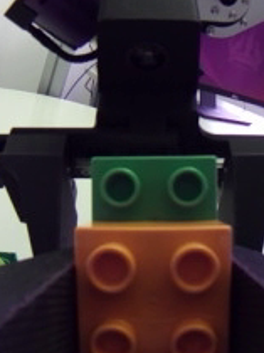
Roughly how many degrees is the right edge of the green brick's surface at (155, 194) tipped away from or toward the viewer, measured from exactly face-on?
3° toward.
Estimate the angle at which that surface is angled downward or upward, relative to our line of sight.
7° down.
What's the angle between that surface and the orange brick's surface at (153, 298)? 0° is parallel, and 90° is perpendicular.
5°.
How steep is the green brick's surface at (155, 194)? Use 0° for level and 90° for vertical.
73°.
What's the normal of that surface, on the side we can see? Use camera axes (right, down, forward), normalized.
x=-0.11, y=0.07, z=-0.99
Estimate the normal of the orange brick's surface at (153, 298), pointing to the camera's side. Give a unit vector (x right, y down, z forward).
x=-0.07, y=-0.01, z=-1.00
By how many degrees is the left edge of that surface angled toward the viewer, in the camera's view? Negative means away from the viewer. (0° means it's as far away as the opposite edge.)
-1
